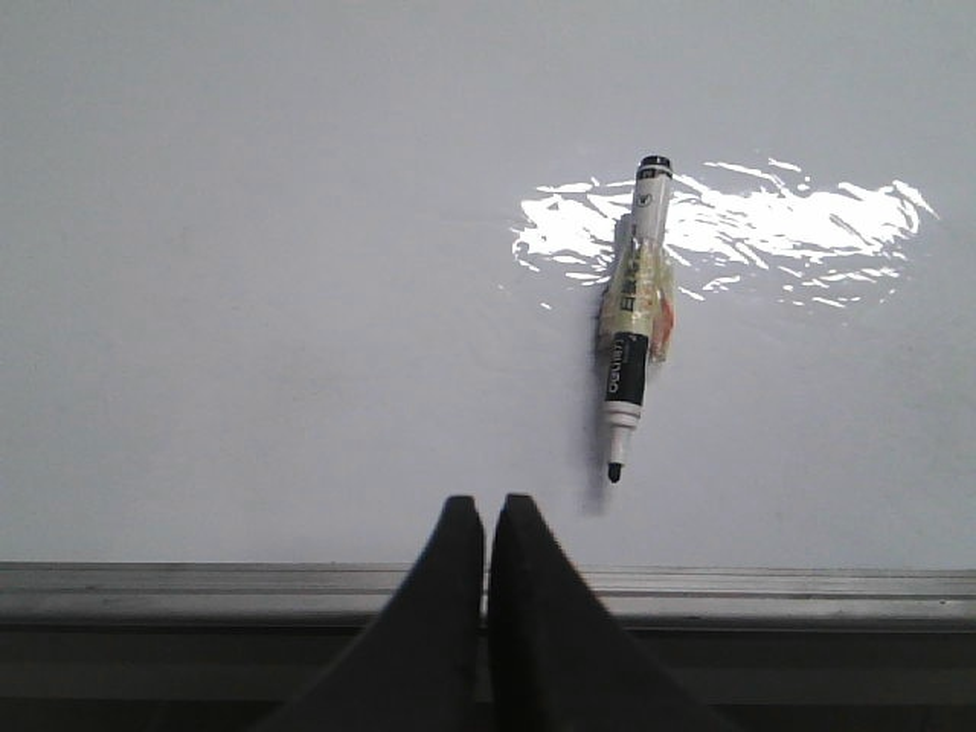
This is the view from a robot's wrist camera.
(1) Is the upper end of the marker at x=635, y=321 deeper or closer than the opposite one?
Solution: deeper
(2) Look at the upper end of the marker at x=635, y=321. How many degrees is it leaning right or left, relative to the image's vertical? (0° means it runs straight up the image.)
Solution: 7 degrees right
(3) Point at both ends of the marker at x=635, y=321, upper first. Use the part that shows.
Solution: x=657, y=156 and x=615, y=482
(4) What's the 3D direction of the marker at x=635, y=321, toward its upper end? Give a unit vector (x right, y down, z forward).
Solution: x=0.17, y=-0.95, z=0.25
